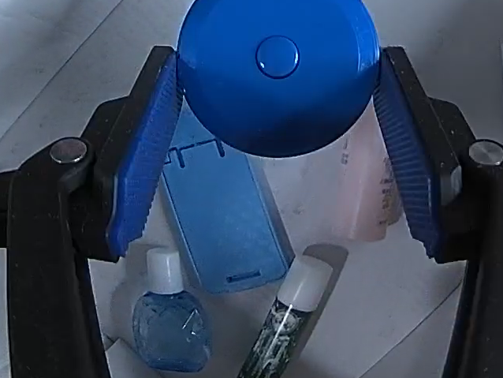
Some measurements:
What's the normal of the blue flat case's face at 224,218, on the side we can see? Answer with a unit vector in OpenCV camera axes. [-0.14, 0.16, -0.98]
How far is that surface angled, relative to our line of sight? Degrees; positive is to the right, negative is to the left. -12
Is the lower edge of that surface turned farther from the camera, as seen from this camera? Yep.
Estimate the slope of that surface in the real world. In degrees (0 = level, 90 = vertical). 1°.
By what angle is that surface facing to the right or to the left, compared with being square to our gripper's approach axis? Left by 7°.
